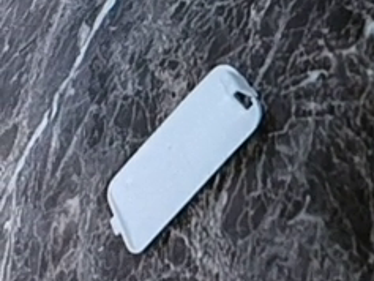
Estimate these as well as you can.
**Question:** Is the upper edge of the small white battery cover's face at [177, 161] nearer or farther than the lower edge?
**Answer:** farther

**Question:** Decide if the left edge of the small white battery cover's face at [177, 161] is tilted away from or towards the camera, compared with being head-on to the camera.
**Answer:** away

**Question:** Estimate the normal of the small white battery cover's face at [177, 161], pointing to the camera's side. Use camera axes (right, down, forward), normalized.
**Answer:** x=-0.66, y=-0.30, z=-0.69

